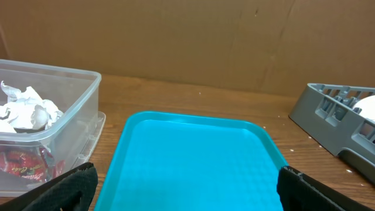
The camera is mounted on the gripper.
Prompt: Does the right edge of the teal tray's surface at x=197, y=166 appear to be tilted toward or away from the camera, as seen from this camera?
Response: away

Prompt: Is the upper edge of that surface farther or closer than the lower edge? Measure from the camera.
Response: farther

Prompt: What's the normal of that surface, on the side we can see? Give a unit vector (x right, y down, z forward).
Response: x=0.16, y=-0.86, z=-0.49

